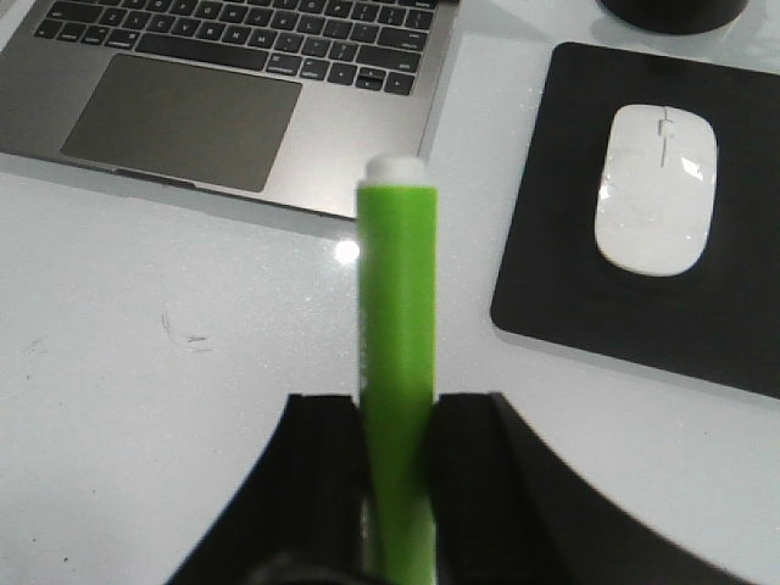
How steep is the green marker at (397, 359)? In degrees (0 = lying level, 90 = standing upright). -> 34°
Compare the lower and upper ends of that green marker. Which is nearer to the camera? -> upper
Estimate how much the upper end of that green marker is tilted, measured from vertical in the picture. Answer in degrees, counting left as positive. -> 0
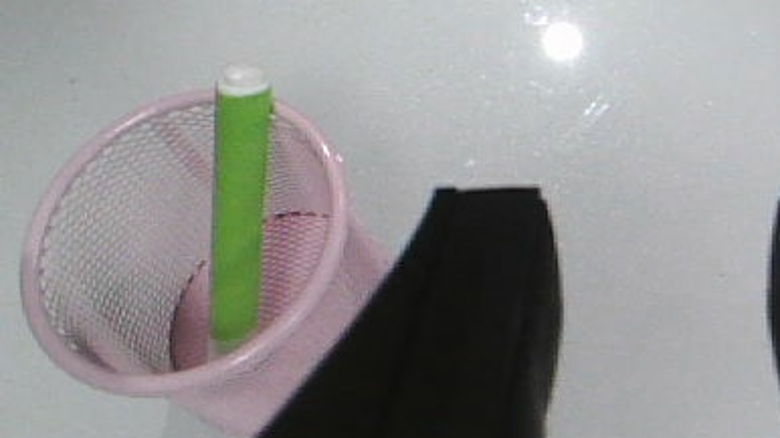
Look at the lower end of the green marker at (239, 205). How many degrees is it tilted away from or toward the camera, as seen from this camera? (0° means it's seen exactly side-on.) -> 36° away
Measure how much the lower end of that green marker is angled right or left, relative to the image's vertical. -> 3° left
